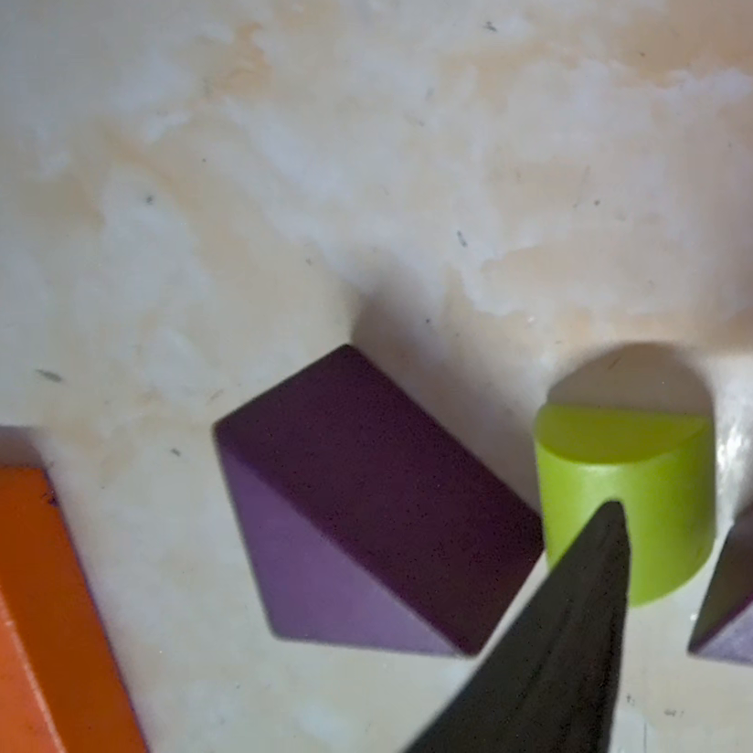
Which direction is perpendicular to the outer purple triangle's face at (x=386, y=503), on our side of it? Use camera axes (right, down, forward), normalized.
[0.29, -0.51, -0.81]
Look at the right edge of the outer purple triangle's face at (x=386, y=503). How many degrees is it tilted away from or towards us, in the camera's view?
Away by 18°
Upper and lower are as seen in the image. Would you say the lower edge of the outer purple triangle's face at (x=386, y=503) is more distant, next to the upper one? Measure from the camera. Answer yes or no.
No
